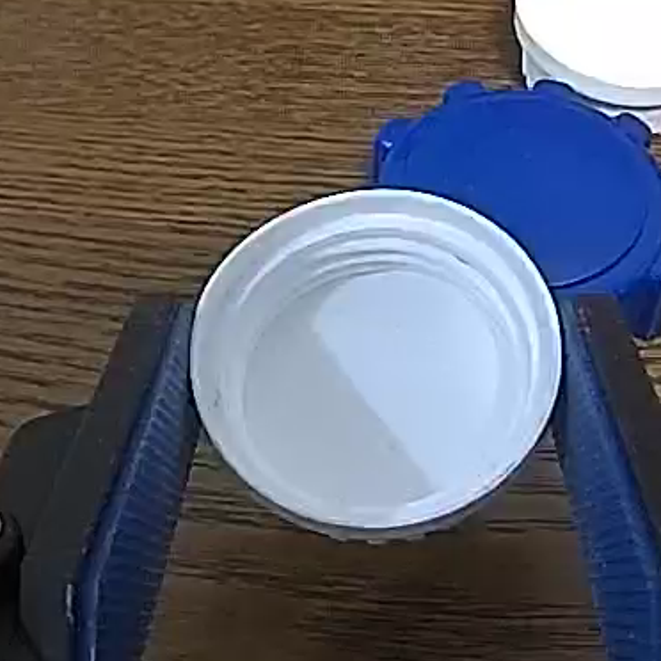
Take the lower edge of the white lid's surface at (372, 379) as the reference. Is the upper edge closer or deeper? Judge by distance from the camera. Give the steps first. Normal (right, down, forward): x=-0.04, y=-0.45, z=-0.89
Result: Deeper.
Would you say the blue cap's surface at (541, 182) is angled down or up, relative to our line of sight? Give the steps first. Normal (right, down, forward): x=-0.07, y=-0.53, z=-0.85
Result: Up.
